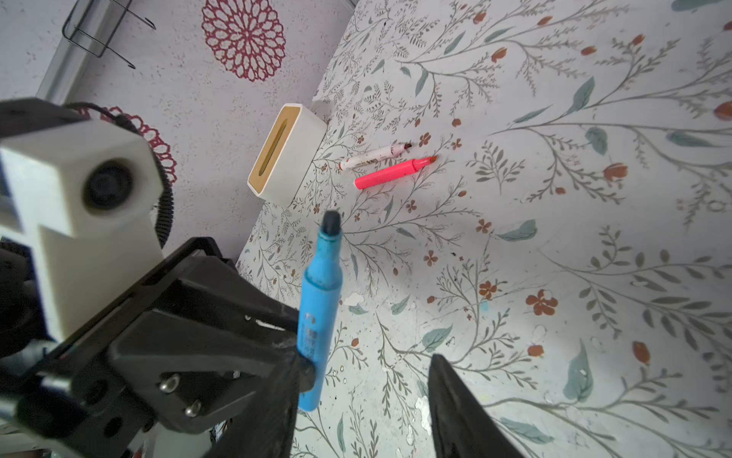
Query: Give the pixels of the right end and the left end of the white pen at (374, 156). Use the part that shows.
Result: (411, 145) and (338, 166)
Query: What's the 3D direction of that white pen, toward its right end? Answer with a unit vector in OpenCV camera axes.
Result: x=0.71, y=0.00, z=-0.70
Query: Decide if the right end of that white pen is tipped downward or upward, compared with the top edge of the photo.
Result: Up
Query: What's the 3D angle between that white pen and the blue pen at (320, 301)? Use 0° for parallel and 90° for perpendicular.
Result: 61 degrees
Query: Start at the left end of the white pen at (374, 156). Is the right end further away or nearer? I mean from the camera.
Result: Nearer
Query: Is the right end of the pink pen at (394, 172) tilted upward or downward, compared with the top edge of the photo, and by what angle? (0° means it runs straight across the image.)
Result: 18 degrees up
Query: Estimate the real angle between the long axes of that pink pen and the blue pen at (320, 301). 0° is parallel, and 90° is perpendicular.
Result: 56 degrees
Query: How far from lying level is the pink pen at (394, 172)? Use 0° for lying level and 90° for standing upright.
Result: 1 degree
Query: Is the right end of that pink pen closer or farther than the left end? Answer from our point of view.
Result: Closer
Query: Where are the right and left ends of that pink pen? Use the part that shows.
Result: (437, 158) and (354, 185)
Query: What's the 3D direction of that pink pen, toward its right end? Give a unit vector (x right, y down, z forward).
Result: x=0.72, y=-0.10, z=-0.68
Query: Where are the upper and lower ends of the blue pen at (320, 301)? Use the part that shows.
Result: (329, 210) and (311, 411)
